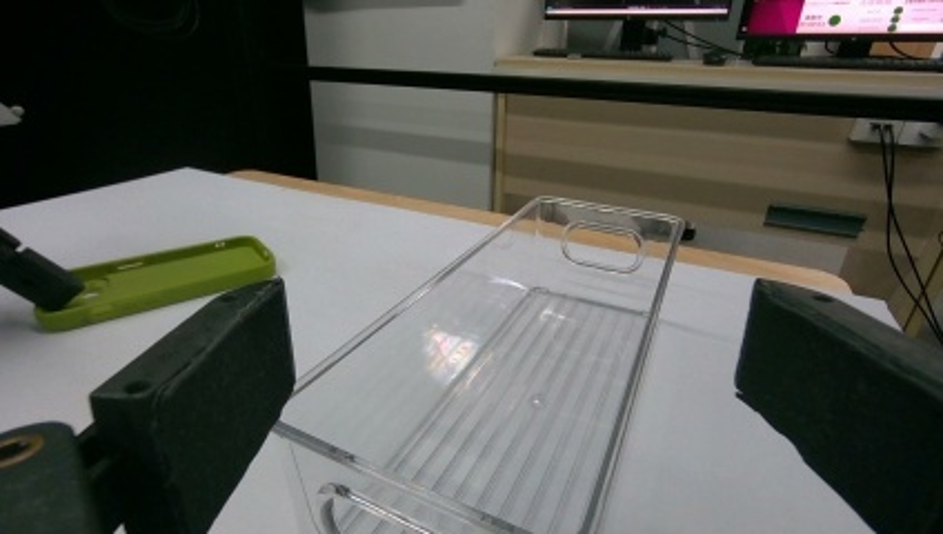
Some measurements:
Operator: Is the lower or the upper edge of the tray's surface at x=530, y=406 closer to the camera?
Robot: The lower edge.
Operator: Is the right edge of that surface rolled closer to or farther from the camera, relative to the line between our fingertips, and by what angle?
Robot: 0°.
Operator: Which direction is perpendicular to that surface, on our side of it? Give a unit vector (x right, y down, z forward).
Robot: (0.02, -0.91, -0.42)
